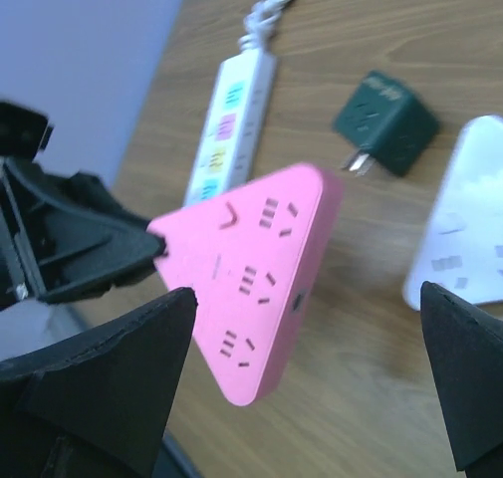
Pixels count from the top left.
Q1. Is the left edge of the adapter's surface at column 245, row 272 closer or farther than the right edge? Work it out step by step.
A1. Normal (right, down, forward): x=-0.55, y=0.01, z=-0.83
Result: Farther.

